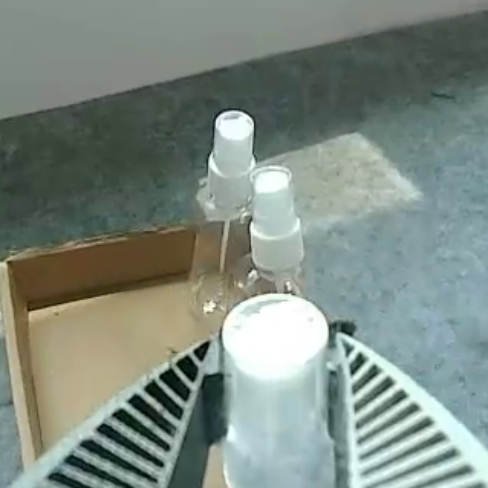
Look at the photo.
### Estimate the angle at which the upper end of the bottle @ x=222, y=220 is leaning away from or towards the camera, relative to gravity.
Towards by 3 degrees

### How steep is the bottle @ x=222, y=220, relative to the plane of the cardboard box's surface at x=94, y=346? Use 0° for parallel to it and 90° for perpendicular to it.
88 degrees

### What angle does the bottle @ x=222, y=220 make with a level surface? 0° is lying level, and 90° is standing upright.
86 degrees

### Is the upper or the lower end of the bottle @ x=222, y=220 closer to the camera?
Upper

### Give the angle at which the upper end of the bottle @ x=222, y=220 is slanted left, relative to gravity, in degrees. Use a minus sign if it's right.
-2

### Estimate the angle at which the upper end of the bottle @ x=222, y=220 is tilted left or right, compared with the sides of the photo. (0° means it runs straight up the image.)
Right by 10 degrees

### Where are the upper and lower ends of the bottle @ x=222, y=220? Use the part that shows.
x=241, y=111 and x=203, y=328

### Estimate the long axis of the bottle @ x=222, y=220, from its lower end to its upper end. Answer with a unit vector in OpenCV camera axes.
x=0.14, y=-0.62, z=-0.77

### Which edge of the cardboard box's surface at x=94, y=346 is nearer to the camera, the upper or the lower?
Lower

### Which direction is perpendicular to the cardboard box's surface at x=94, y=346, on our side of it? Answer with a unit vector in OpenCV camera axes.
x=0.12, y=-0.65, z=-0.75

